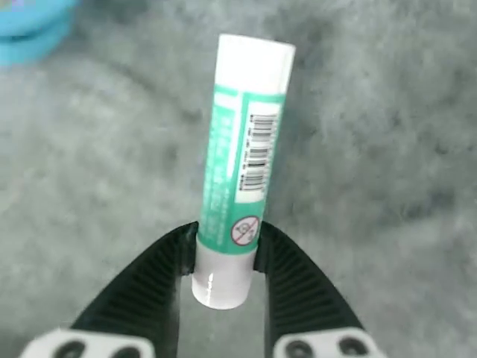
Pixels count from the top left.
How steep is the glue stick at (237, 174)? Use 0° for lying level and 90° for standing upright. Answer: 3 degrees
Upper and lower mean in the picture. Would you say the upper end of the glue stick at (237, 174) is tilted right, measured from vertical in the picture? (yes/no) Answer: yes
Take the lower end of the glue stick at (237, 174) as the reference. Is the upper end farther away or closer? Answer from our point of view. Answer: closer
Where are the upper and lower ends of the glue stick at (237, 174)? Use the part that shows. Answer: (258, 38) and (216, 308)
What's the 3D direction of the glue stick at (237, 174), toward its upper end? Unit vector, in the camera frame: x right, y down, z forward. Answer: x=0.14, y=-0.91, z=-0.40
